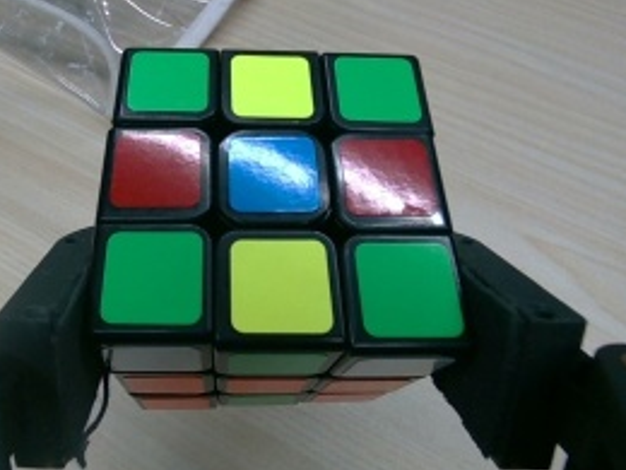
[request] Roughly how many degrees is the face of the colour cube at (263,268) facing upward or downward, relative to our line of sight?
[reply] 21 degrees upward
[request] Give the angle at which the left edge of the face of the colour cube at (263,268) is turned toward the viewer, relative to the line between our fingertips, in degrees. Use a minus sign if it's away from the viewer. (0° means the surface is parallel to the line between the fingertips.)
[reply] 1
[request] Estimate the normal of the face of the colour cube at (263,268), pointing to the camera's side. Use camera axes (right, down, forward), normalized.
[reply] [0.19, -0.42, -0.89]
